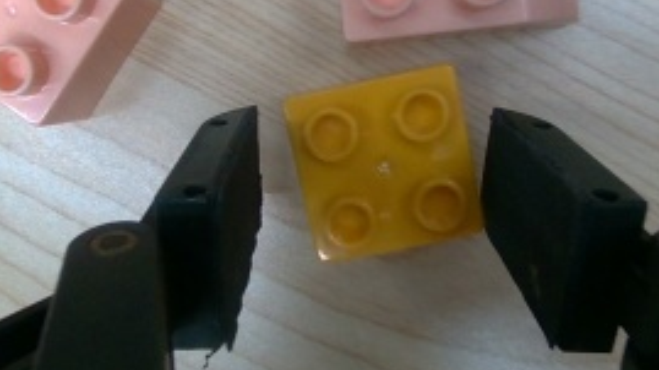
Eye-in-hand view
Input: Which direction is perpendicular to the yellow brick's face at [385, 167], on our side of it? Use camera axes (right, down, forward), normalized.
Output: [0.00, 0.20, -0.98]
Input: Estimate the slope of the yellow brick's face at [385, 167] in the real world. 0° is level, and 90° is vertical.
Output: 1°.
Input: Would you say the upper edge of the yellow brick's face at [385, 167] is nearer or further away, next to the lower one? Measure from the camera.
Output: Nearer.
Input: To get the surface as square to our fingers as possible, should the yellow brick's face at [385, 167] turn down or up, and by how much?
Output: Turn it 13° down.
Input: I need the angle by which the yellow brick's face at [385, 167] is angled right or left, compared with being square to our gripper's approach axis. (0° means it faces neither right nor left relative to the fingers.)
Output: 1° left.
